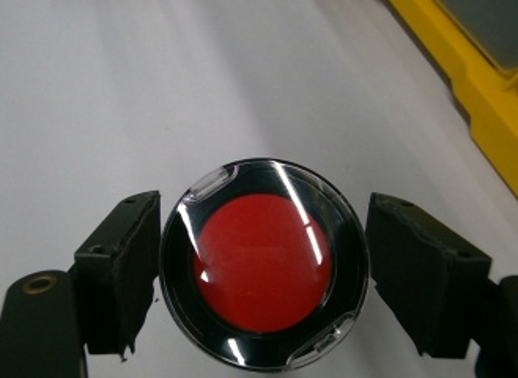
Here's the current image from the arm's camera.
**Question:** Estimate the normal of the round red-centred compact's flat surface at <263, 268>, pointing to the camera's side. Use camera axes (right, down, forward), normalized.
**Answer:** (0.02, -0.28, -0.96)

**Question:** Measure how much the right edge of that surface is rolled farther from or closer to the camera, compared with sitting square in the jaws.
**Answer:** Closer by 4 deg

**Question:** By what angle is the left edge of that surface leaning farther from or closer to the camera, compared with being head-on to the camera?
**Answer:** Closer by 2 deg

